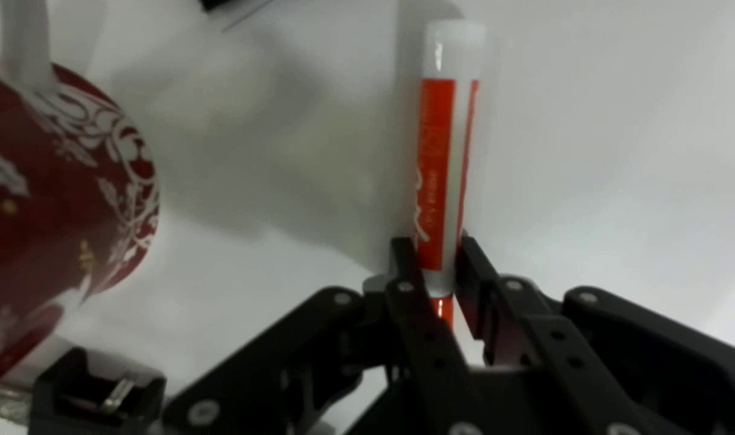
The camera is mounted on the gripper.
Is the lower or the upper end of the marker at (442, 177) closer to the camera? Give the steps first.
Ends: upper (453, 20); lower (432, 323)
Axis, lower to upper (right, down, forward): [0.02, -0.95, -0.31]
Result: the upper end
